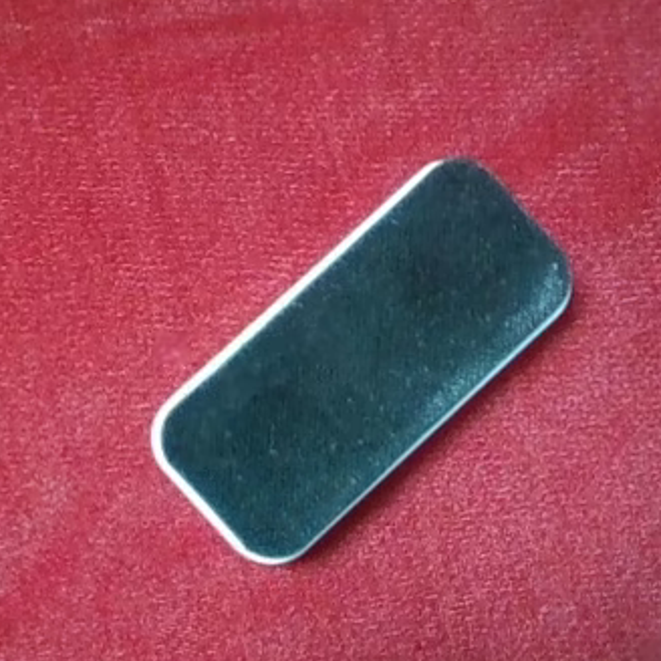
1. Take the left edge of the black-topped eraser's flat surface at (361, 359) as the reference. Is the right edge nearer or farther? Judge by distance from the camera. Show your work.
Normal (right, down, forward): (0.12, -0.09, -0.99)
Result: farther
